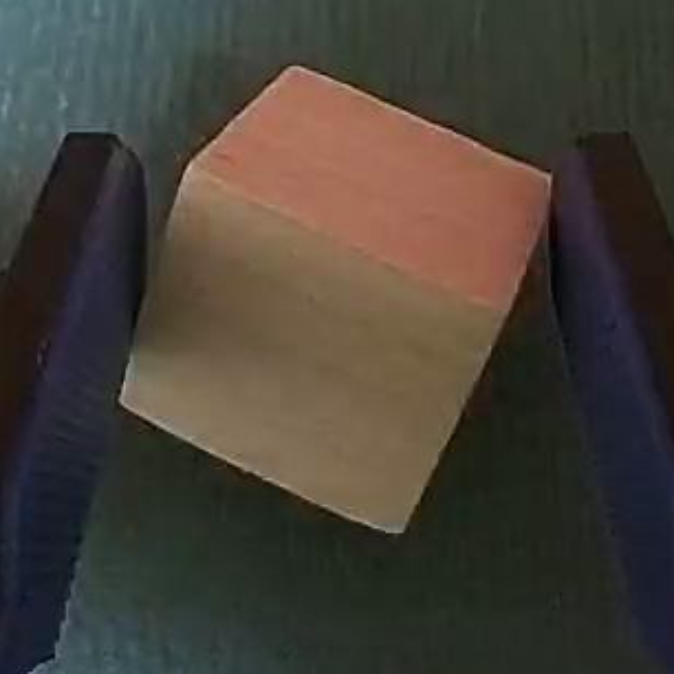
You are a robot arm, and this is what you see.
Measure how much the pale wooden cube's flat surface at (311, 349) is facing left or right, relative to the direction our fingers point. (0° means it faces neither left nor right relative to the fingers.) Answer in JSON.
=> {"direction": "left", "degrees": 21}
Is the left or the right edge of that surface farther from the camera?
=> left
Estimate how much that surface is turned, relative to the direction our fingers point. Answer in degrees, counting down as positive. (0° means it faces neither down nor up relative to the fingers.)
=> 1
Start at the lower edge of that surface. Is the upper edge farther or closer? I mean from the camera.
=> closer
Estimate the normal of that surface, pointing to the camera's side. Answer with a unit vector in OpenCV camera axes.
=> (-0.36, 0.57, -0.74)
